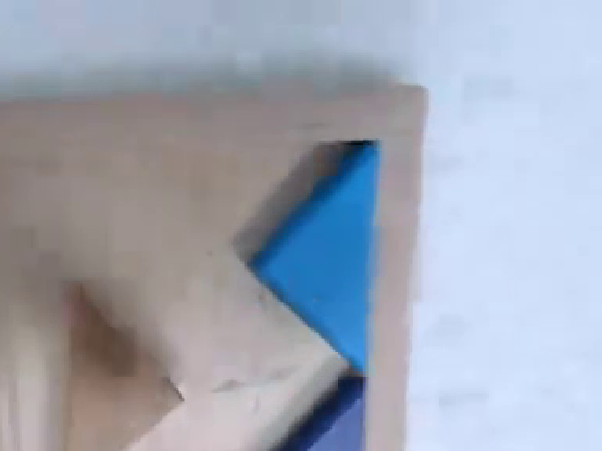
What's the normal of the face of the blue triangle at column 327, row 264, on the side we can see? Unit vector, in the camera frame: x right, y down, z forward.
(0.36, 0.09, -0.93)
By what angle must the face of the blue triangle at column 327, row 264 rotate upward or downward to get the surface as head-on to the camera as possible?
Turn it 9° up.
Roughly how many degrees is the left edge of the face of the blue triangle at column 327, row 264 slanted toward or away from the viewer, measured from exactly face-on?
23° toward.
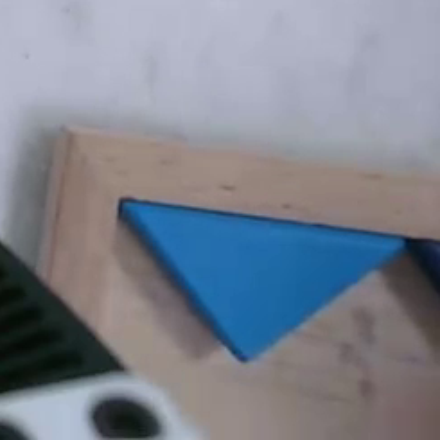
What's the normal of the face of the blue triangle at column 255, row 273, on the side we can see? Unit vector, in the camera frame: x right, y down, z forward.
(0.38, 0.23, -0.89)
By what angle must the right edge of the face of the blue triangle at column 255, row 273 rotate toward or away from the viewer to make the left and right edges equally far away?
Turn it 25° toward the viewer.
